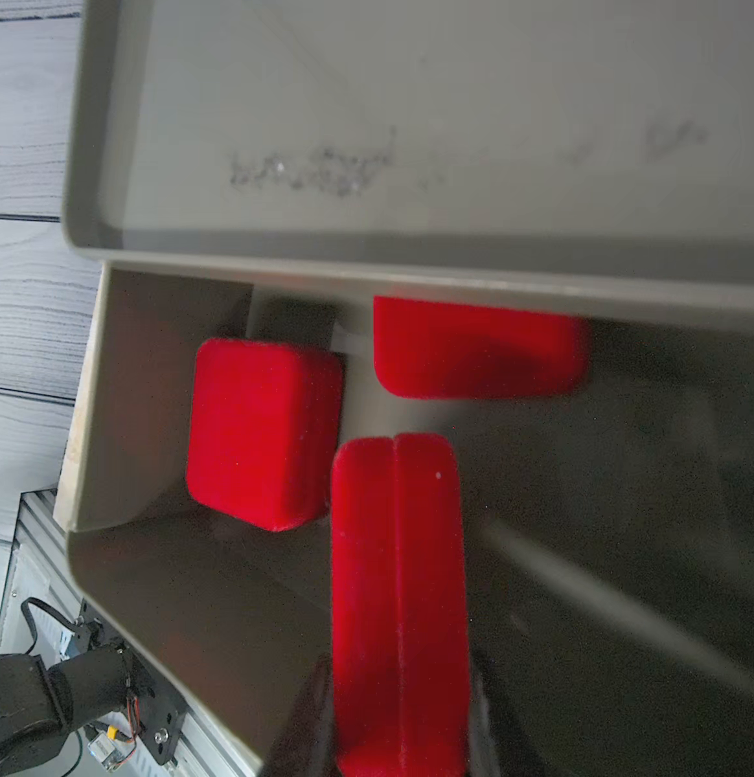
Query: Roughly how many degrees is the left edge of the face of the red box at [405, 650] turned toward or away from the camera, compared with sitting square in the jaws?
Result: 1° toward the camera.
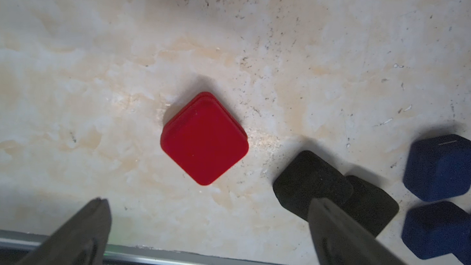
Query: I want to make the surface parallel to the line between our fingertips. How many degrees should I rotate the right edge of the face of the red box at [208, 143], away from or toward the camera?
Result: Turn it 7° toward the camera.
